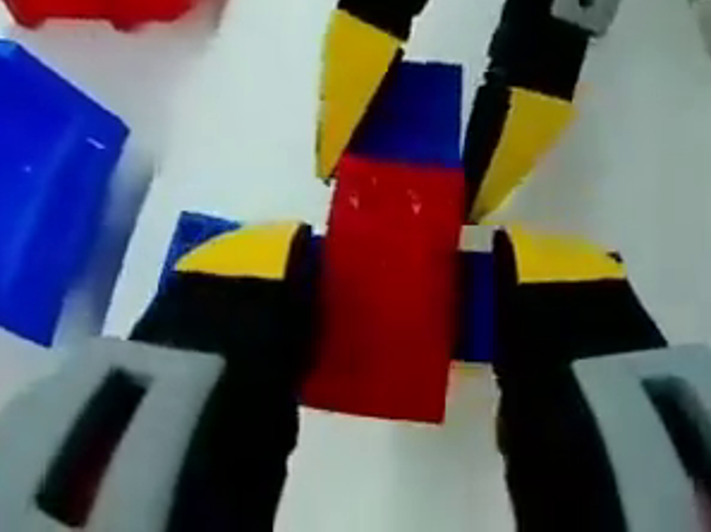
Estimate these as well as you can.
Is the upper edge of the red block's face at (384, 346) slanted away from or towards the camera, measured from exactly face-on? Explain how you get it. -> Normal (right, down, forward): (-0.08, -0.34, -0.94)
Result: Away
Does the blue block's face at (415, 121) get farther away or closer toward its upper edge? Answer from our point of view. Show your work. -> Normal (right, down, forward): (-0.04, -0.34, -0.94)
Result: Farther away
